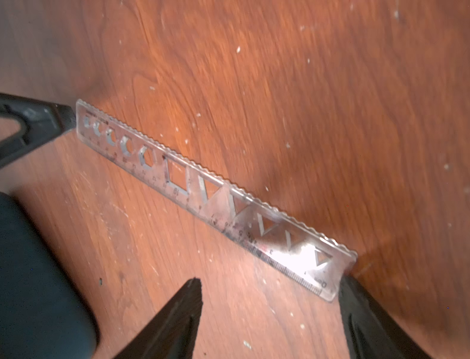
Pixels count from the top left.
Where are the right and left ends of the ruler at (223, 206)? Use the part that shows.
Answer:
(347, 283) and (69, 110)
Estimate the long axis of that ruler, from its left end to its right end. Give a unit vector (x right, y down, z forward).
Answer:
[0.79, 0.43, -0.44]
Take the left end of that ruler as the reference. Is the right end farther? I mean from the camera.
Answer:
Nope
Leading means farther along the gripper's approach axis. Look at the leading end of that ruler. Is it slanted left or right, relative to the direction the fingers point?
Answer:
Left
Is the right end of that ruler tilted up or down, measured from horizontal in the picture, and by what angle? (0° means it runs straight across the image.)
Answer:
32° down
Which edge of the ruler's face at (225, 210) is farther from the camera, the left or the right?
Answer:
The left edge
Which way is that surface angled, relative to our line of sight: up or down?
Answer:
Down
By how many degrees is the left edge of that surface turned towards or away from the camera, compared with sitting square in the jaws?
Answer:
22° away from the camera
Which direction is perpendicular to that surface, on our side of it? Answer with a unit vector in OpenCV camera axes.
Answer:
[-0.56, 0.21, -0.80]
